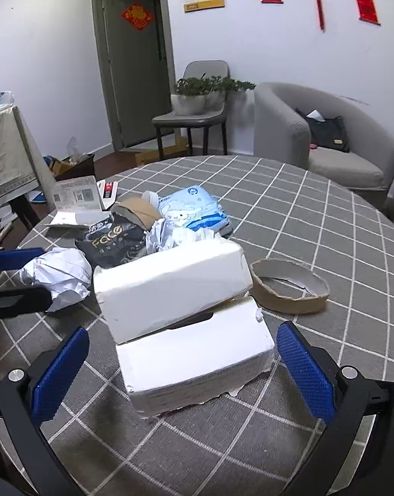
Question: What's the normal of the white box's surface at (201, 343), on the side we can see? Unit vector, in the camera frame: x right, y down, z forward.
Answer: (0.18, -0.59, -0.79)

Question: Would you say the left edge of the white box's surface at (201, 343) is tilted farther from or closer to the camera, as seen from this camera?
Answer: closer

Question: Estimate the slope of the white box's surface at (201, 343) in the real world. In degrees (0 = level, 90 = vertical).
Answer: 17 deg

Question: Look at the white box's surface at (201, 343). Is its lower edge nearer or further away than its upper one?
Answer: nearer

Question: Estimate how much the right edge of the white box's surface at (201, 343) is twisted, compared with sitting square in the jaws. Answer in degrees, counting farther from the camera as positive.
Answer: 7

